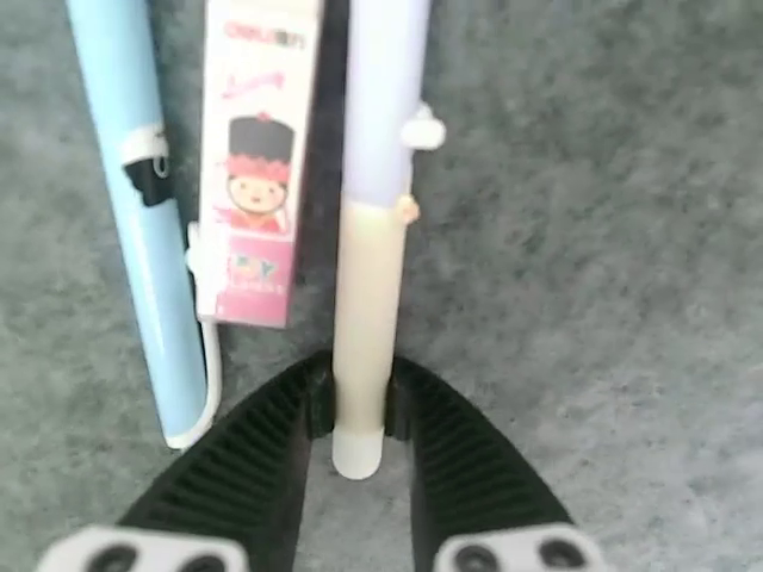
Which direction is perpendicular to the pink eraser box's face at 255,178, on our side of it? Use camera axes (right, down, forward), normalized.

[-0.01, 0.43, -0.90]

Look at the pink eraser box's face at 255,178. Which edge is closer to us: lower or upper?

the upper edge

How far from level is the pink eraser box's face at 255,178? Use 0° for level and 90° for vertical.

1 degree

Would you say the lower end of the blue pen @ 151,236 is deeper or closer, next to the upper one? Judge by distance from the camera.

deeper

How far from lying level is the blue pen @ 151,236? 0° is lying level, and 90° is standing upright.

2 degrees

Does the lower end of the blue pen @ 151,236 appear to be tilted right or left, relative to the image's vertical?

right

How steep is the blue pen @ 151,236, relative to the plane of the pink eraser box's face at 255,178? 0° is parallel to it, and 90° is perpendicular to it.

1 degree

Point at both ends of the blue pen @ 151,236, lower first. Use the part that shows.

192,445 and 106,0

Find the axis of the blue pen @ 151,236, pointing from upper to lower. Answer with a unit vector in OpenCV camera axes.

[-0.01, 0.90, 0.44]

